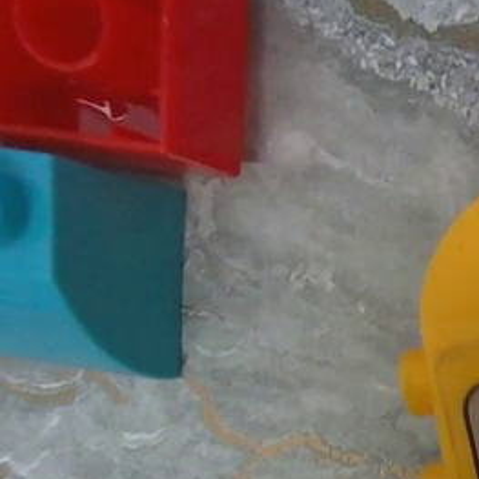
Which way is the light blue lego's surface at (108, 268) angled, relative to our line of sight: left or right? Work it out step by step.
Normal (right, down, forward): [0.88, 0.08, -0.47]
Result: right

